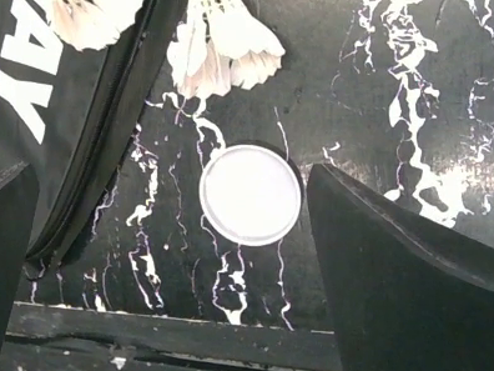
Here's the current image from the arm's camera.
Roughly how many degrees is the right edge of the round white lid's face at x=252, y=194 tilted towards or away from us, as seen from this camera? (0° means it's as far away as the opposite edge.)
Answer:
14 degrees towards us
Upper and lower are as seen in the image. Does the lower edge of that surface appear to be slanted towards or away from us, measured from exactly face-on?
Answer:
away from us
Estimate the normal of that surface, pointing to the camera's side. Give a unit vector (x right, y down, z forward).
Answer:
x=-0.25, y=0.26, z=-0.93
